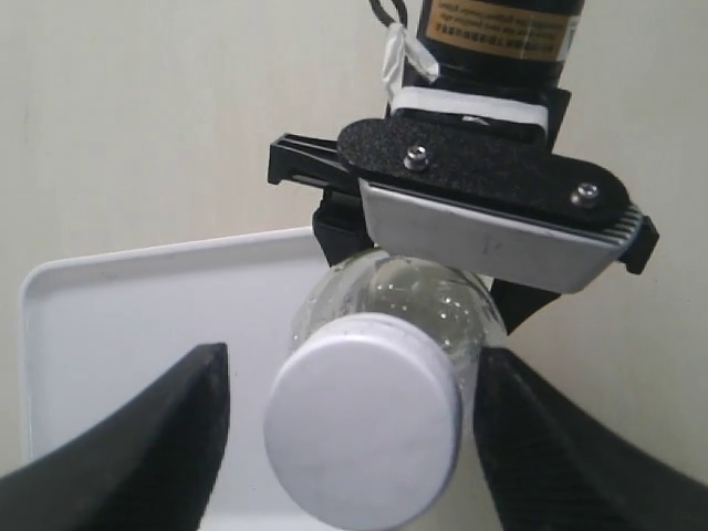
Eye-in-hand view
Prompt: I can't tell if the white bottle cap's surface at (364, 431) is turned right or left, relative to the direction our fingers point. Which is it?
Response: Left.

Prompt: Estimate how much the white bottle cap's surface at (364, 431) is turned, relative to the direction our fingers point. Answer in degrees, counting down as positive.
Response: -25

